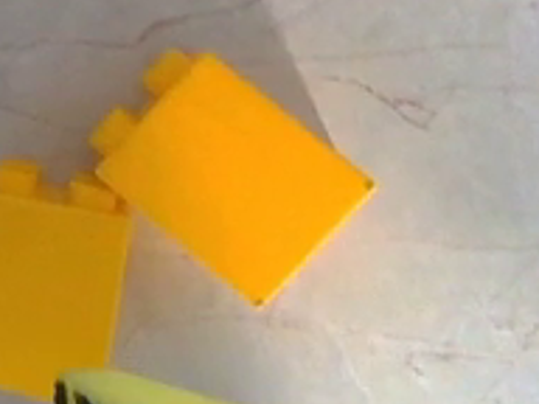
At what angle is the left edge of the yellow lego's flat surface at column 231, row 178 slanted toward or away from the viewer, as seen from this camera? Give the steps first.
Normal (right, down, forward): x=0.12, y=0.13, z=-0.98
Result: Toward the viewer by 5 degrees.
